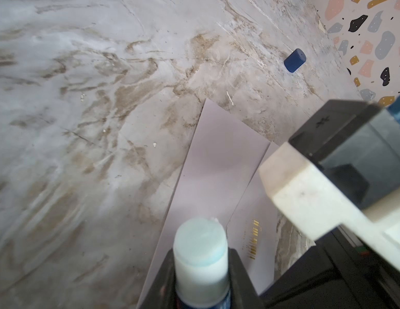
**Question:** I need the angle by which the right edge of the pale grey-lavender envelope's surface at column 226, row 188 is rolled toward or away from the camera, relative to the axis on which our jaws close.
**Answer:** away by 28°

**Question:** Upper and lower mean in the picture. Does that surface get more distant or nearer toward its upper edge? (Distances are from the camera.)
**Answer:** more distant

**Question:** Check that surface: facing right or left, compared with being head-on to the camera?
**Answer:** right

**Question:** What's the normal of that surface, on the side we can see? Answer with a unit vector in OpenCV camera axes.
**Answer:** x=0.45, y=-0.36, z=-0.82

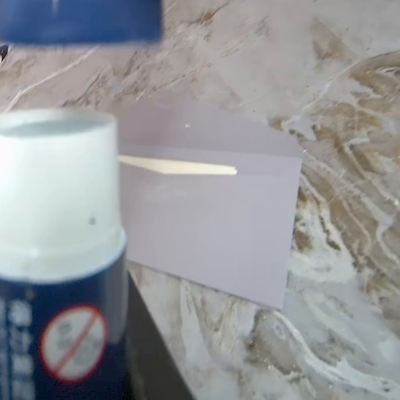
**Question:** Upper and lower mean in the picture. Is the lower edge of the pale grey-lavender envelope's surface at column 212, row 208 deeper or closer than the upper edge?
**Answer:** closer

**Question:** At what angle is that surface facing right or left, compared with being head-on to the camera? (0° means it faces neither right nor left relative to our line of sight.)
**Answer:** left by 18°

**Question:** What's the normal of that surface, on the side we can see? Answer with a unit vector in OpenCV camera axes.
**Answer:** x=-0.30, y=-0.46, z=-0.83

